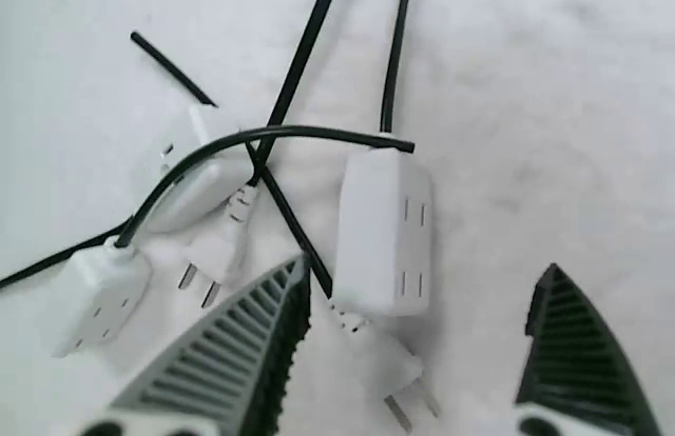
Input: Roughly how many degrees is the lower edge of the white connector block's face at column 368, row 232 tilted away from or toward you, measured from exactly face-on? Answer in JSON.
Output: {"direction": "toward", "degrees": 4}
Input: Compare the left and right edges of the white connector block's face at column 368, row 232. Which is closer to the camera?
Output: right
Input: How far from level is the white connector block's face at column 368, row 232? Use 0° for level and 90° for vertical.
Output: 16°
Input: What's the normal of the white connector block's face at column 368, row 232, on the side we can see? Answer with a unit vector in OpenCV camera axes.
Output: (-0.50, -0.10, -0.86)
